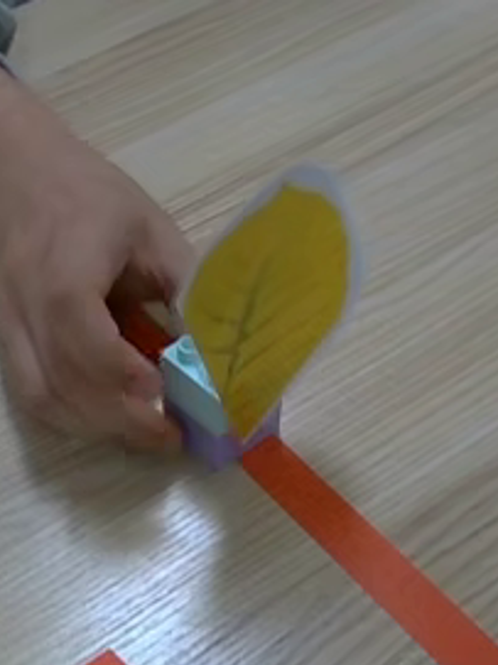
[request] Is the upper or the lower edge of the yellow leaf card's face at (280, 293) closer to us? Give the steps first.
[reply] Normal (right, down, forward): (0.45, 0.62, -0.65)
Result: Upper
